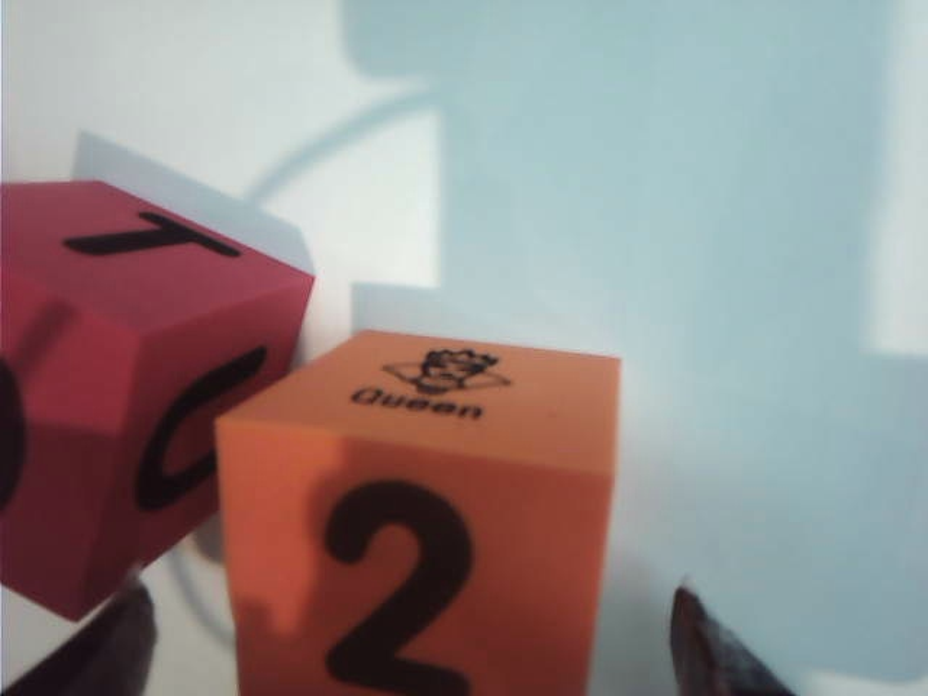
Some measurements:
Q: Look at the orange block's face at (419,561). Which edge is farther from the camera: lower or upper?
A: lower
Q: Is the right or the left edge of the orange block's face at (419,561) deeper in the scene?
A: left
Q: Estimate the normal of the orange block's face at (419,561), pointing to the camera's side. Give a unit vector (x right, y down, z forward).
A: x=-0.20, y=0.27, z=-0.94
